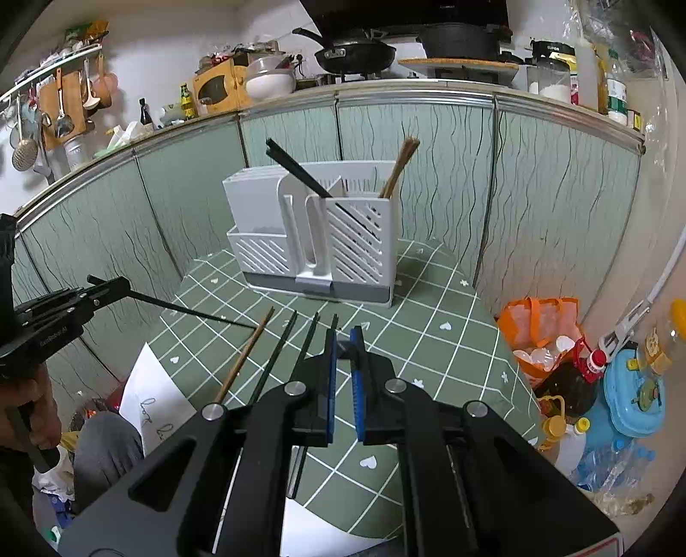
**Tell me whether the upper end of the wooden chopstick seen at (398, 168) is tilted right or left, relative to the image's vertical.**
right

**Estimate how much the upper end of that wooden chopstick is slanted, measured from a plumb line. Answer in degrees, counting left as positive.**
-22

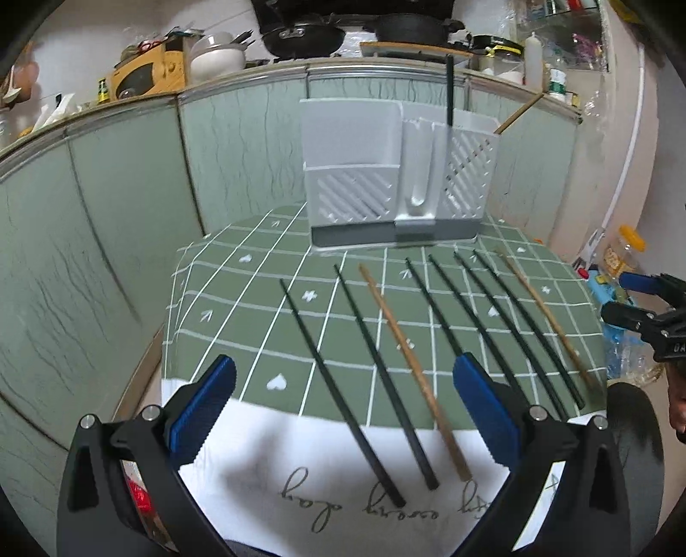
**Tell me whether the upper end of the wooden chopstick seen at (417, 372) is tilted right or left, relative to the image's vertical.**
left

